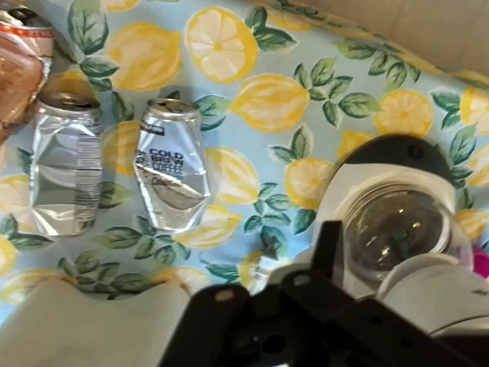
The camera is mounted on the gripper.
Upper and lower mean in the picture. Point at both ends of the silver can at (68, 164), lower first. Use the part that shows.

(67, 235) and (68, 92)

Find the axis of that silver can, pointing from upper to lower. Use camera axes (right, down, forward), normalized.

[-0.15, 0.88, 0.44]

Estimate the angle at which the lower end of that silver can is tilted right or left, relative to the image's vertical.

1° left

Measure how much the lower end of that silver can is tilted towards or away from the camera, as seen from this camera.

26° away from the camera

